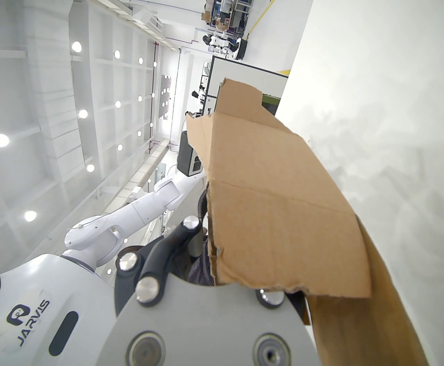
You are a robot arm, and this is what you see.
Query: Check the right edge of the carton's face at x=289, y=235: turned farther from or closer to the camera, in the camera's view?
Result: Farther.
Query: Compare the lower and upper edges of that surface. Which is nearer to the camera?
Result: Lower.
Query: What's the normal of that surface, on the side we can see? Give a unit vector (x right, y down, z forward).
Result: (0.18, -0.56, -0.81)
